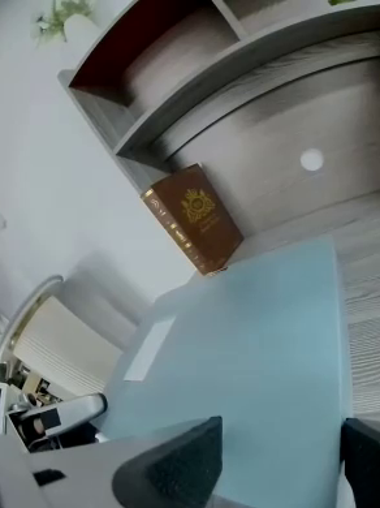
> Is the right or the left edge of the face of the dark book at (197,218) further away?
right
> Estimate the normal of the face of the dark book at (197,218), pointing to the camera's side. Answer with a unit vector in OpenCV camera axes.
(0.56, -0.26, -0.78)
